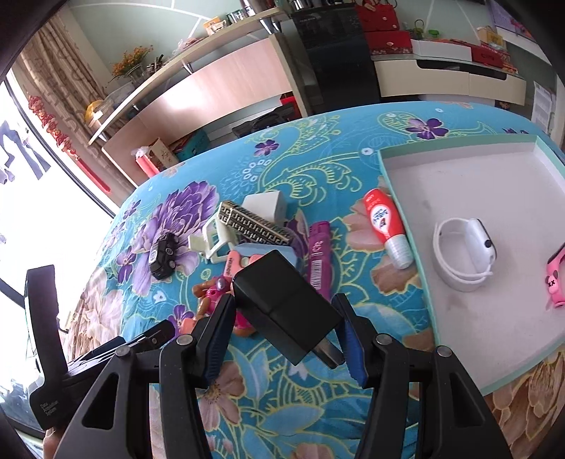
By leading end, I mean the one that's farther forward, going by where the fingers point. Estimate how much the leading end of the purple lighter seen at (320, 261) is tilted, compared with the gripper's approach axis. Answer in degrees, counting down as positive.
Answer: -42
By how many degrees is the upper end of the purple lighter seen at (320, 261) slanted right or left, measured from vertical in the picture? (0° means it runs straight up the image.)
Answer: 3° left
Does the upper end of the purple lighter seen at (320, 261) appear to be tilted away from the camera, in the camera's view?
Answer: Yes
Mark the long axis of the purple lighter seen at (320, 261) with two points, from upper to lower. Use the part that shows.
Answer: (318, 221) and (321, 301)
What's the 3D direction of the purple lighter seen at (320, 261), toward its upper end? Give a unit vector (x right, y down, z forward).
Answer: [0.04, -0.80, 0.60]
